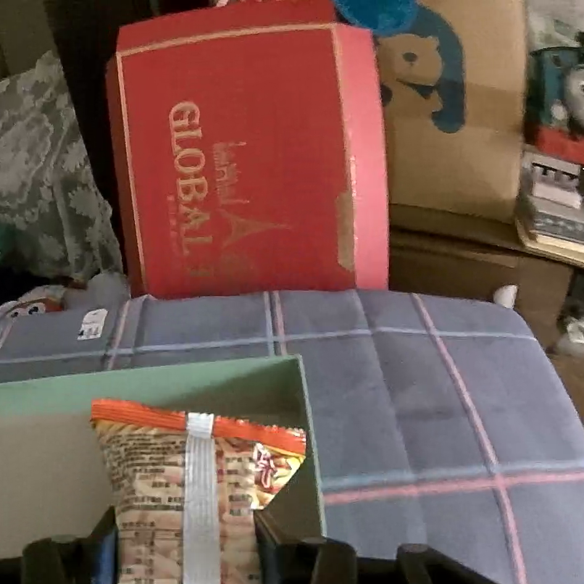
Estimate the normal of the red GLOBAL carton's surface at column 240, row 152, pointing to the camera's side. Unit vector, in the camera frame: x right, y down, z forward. [-0.10, 0.24, -0.97]
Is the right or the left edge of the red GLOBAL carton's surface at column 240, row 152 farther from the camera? Left.
